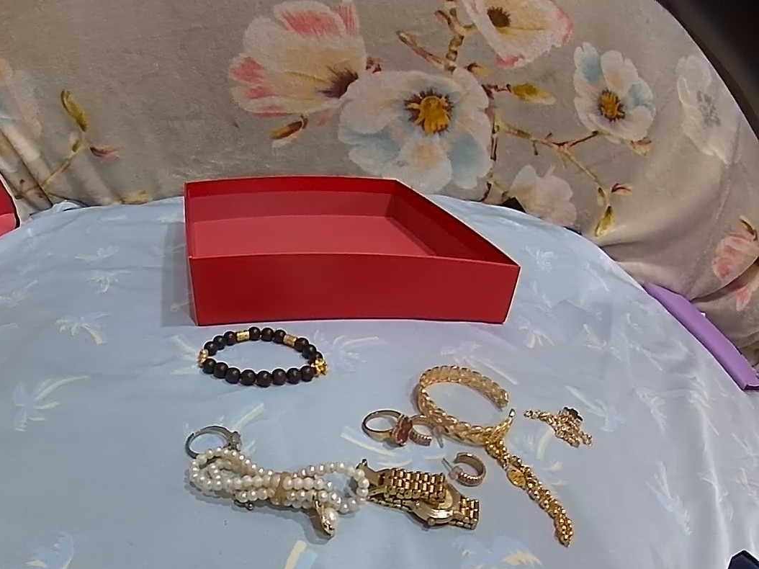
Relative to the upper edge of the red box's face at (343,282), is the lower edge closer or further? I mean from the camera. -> further
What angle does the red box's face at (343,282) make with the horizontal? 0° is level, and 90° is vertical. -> 88 degrees
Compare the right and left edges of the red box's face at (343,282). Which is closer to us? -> left
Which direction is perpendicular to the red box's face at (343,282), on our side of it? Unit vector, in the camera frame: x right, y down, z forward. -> [0.34, 0.42, -0.84]
